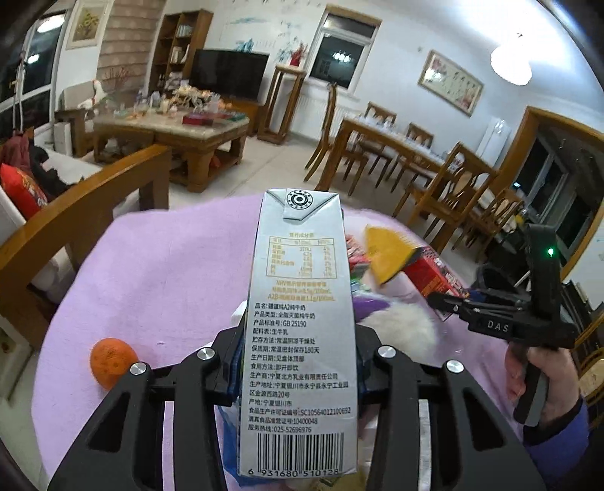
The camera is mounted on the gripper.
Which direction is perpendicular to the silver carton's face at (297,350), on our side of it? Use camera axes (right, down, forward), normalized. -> (0.07, -0.60, -0.80)
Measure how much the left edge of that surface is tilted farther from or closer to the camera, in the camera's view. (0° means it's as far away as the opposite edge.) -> Closer by 3 degrees
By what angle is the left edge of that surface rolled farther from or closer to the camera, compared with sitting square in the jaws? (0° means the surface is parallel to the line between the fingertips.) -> Closer by 2 degrees
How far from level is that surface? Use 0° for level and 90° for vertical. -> 18 degrees
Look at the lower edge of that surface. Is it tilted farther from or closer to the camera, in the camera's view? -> Closer
